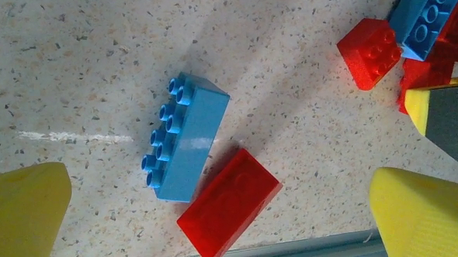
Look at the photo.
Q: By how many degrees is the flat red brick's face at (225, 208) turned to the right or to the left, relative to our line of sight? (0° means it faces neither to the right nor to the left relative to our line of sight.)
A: 21° left
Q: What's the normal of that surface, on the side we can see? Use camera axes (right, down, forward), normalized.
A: [-0.34, -0.32, -0.88]
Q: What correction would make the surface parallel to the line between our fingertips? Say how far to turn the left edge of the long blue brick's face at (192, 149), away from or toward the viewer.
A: turn it 21° away from the viewer
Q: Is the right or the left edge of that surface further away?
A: right
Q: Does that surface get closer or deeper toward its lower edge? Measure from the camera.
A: deeper
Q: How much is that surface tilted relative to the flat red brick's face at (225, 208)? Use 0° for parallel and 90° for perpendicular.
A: 62°
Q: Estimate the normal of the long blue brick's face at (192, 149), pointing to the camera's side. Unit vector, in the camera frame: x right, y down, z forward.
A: [0.39, 0.39, -0.83]
